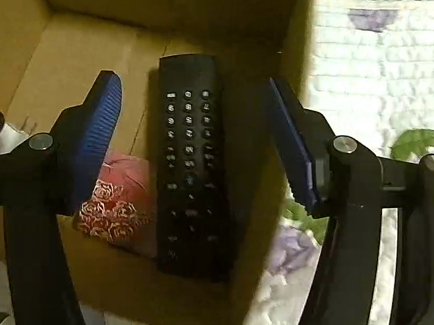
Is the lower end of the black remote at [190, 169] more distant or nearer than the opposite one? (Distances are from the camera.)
Nearer.
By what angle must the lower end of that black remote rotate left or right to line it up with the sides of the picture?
0°.
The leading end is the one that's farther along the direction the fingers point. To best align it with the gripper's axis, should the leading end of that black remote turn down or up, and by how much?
Turn it down by 37°.
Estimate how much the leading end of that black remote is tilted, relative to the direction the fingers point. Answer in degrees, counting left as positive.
0
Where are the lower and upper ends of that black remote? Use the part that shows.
[190, 280] and [191, 54]
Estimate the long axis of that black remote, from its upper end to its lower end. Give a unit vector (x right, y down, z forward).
[0.03, 0.99, -0.15]
